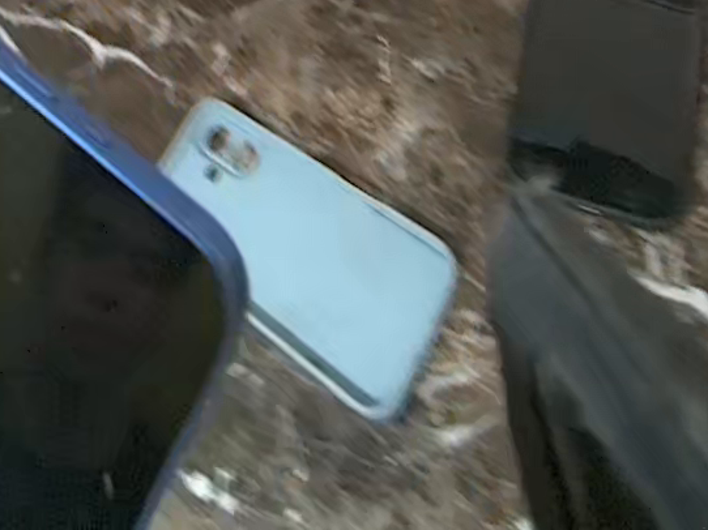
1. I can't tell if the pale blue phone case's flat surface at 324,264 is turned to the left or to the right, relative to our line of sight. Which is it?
to the left
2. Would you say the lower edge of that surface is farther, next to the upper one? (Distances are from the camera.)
no
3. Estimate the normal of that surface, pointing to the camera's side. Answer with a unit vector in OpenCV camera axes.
x=-0.21, y=-0.34, z=-0.92
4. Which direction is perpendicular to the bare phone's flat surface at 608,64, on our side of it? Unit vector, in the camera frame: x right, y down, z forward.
x=-0.24, y=-0.34, z=-0.91
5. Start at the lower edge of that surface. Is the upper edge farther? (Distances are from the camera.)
yes
